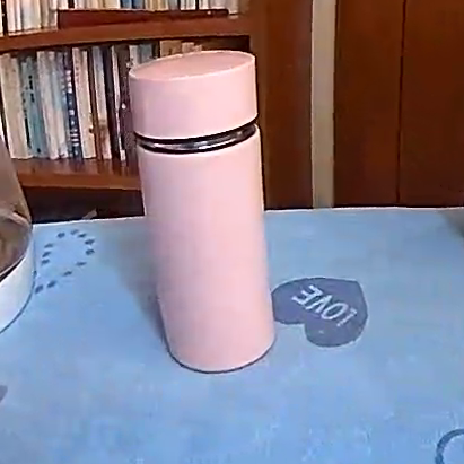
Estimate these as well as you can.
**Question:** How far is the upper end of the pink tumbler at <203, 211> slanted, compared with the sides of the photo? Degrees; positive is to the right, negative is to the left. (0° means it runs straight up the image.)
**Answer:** -5

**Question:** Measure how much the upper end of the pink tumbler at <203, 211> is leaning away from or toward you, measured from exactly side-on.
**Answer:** Toward by 24 degrees

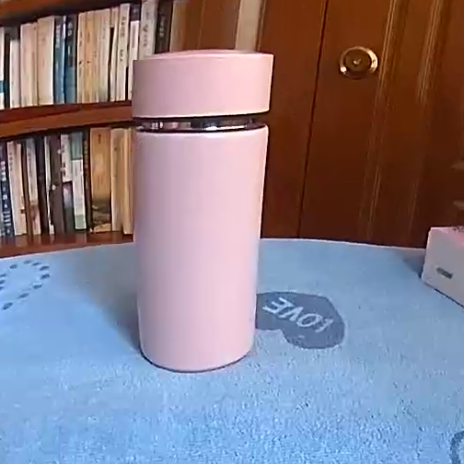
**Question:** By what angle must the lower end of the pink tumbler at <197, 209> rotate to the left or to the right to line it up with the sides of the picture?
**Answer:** Turn it right by 1 degree

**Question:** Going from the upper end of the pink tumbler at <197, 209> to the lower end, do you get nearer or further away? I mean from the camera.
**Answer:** Further away

